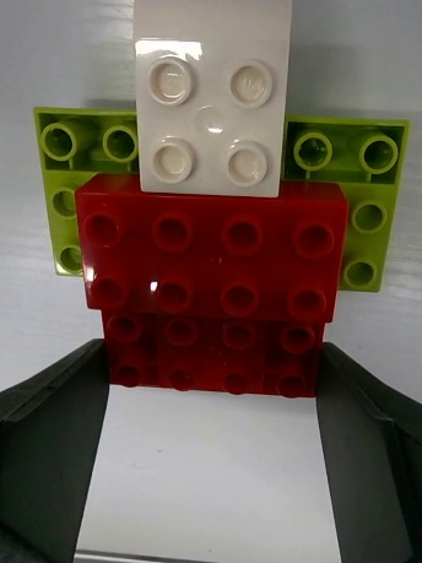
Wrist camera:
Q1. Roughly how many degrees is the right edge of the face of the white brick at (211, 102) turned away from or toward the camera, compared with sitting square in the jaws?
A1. 4° toward the camera.

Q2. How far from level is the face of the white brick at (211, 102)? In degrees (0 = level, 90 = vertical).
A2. 2°.

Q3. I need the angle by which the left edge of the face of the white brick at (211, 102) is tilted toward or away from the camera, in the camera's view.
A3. 6° away from the camera.

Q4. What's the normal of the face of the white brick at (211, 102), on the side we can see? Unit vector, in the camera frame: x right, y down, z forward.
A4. (-0.11, 0.42, -0.90)

